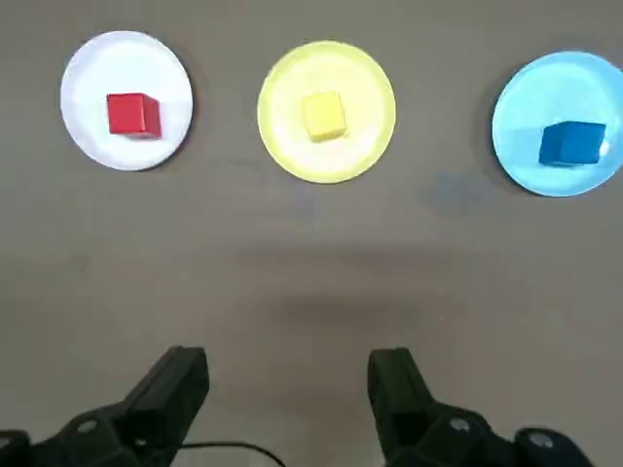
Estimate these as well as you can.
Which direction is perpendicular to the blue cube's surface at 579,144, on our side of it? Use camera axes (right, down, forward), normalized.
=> x=-0.08, y=0.12, z=-0.99
